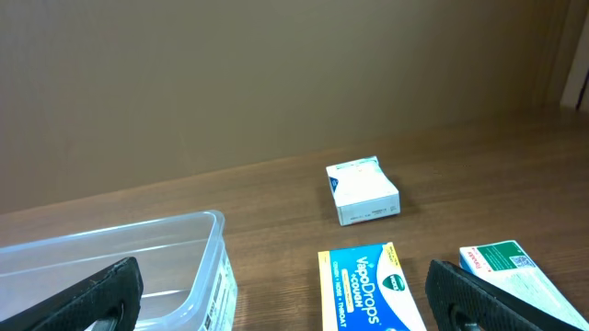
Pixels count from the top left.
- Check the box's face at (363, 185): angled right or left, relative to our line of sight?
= left
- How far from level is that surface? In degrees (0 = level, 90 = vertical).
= 6°
